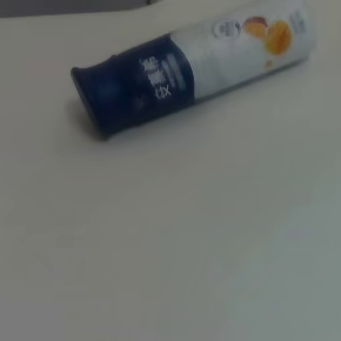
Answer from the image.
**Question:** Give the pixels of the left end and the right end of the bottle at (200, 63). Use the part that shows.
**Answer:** (86, 106) and (311, 21)

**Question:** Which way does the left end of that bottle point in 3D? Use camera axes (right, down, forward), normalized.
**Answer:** (-0.90, 0.41, -0.13)

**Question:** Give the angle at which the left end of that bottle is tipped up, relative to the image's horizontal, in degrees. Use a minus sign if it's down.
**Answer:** -21

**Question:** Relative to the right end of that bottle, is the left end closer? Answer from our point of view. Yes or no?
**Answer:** yes

